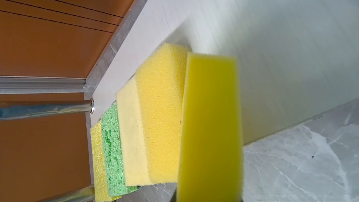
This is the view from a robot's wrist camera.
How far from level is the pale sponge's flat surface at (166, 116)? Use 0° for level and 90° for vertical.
1 deg

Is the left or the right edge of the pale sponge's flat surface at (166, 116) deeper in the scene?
The left edge

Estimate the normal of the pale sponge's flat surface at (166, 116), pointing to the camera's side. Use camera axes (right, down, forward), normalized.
x=-0.80, y=0.06, z=-0.59

